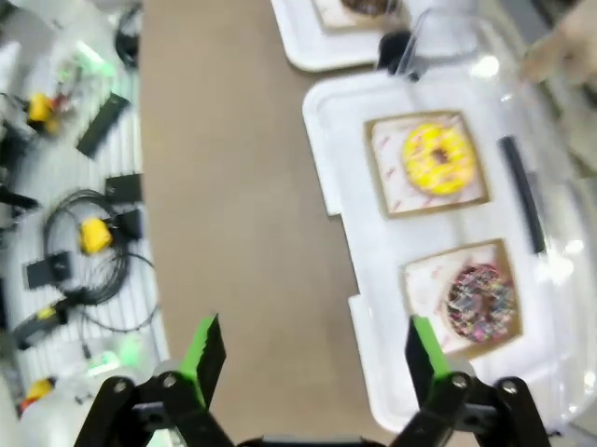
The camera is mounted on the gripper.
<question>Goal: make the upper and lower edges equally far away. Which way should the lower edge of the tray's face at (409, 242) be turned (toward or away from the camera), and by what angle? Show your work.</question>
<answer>Normal (right, down, forward): x=-0.06, y=-0.17, z=-0.98
Result: Turn it 7 deg away from the camera.</answer>
